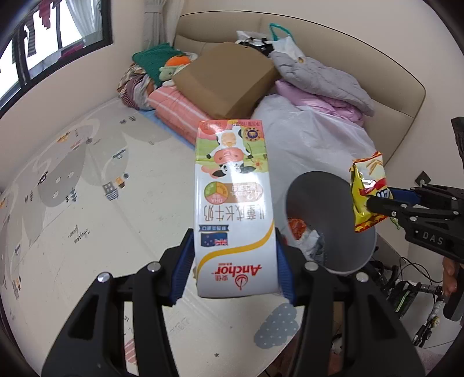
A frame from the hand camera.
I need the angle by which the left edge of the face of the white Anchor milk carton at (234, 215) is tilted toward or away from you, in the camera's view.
2° toward.
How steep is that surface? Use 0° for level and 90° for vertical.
18°.
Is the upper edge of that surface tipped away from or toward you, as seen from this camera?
Away.
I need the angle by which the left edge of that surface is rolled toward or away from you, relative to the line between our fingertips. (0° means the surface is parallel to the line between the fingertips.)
1° toward.
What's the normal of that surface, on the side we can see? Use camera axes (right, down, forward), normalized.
(0.02, -0.32, -0.95)
